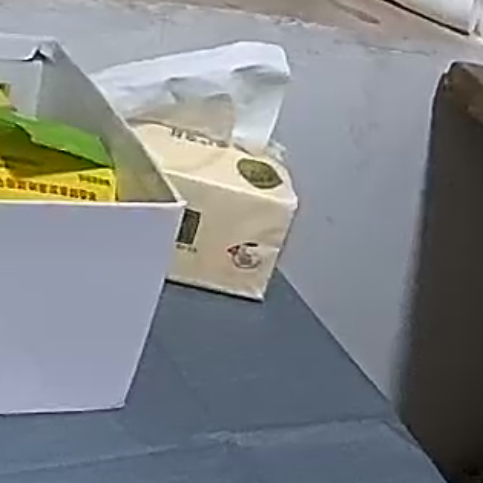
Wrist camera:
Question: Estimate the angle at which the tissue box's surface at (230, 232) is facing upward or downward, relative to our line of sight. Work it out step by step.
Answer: Normal (right, down, forward): (0.09, 0.51, -0.86)
Result: 30 degrees down

